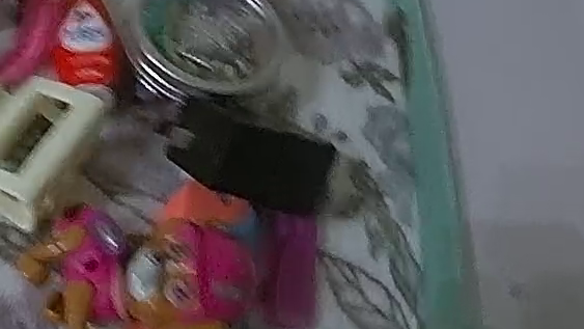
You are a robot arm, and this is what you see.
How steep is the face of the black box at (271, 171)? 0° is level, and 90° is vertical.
46°

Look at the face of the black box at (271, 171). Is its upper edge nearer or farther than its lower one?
Nearer

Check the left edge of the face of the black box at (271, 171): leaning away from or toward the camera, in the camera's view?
Toward the camera

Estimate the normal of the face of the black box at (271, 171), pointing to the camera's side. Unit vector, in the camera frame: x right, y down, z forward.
[0.56, 0.32, -0.77]

